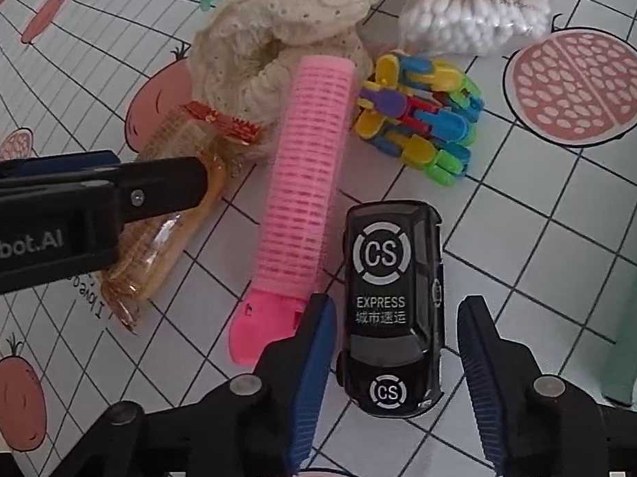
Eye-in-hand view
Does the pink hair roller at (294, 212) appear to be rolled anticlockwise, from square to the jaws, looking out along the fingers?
no
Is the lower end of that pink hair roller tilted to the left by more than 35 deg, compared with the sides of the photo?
no
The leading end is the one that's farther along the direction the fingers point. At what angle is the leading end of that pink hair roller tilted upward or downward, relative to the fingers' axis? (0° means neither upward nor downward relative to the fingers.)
68 deg upward
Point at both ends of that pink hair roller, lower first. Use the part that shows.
(262, 370) and (336, 56)
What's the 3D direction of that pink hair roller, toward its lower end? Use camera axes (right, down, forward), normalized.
x=-0.23, y=0.97, z=0.02
